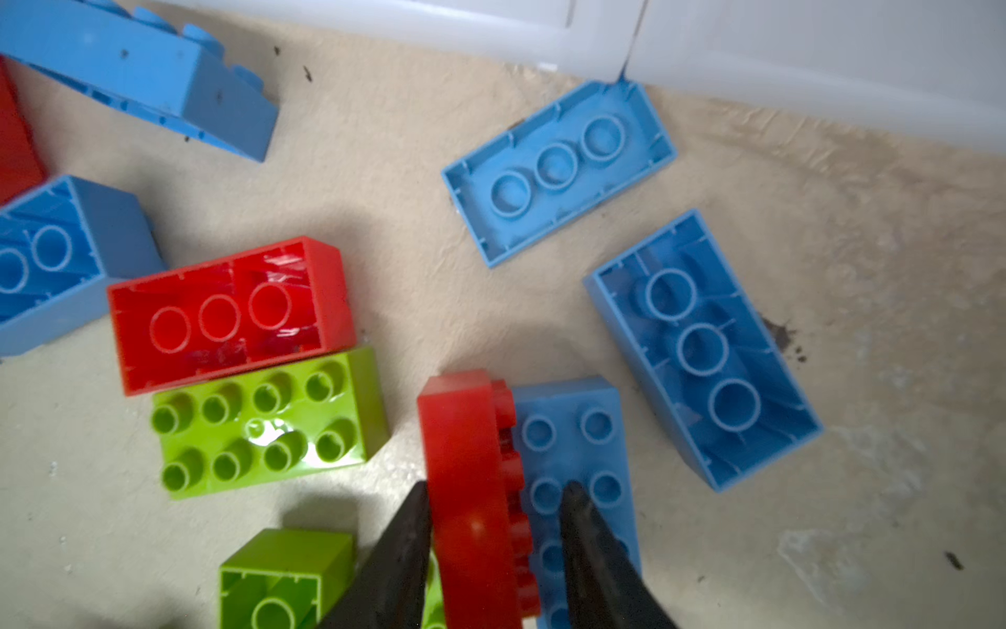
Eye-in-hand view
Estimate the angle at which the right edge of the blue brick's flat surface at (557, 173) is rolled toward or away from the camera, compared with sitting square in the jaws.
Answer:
5 deg toward the camera
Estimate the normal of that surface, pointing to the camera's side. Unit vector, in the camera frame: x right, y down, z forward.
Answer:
(-0.06, 0.04, -1.00)
